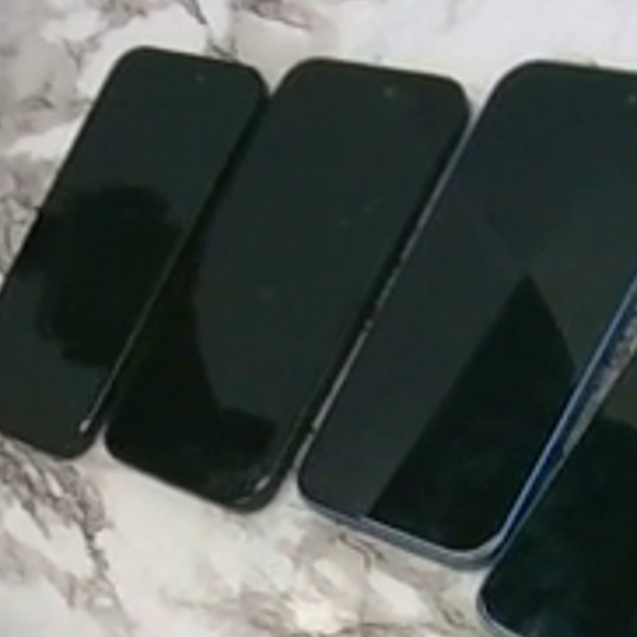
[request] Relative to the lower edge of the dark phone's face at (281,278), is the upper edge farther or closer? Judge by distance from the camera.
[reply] Farther
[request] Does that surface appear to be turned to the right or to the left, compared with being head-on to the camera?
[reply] Left
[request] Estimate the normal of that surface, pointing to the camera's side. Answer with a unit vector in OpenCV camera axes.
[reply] x=-0.42, y=-0.43, z=-0.80
